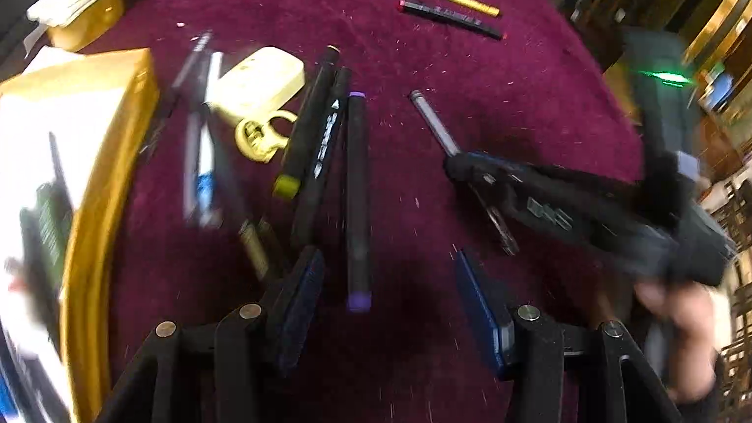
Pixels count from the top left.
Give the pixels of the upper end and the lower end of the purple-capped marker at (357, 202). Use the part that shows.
(357, 92) and (360, 313)
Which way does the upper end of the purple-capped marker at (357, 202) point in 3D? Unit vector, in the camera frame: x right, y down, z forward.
[-0.05, -0.86, 0.51]
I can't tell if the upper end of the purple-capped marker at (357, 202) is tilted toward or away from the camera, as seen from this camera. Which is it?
Away.
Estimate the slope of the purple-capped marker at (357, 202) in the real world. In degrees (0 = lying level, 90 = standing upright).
7 degrees.
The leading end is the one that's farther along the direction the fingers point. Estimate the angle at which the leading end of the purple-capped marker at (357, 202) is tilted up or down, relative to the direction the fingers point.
37 degrees up.
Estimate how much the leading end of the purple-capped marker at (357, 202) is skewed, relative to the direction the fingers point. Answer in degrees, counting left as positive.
5
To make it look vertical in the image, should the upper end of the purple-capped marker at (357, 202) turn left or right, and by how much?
Turn it 1 degree right.
